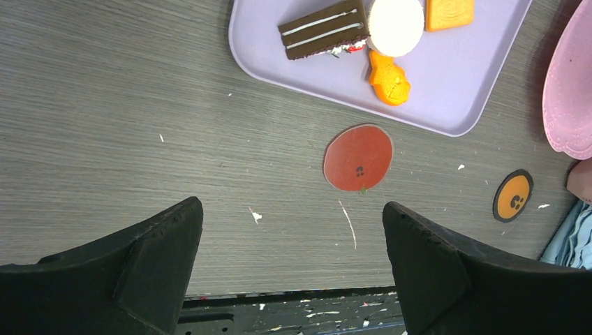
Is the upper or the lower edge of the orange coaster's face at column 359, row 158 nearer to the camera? Upper
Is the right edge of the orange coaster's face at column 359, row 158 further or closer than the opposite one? Further
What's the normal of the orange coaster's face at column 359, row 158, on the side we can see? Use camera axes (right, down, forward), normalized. x=0.35, y=0.34, z=-0.87
